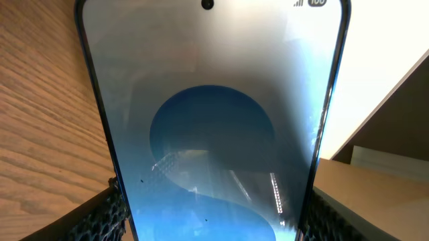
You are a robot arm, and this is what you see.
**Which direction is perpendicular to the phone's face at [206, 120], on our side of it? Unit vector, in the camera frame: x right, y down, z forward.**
[-0.05, 0.37, -0.93]

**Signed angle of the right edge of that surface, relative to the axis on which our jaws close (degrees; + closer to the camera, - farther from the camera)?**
2

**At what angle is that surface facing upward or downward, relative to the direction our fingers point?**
Upward by 4 degrees.

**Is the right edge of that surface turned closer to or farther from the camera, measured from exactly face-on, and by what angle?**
Closer to the camera by 5 degrees.

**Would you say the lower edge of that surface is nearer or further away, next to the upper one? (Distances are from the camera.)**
Further away.

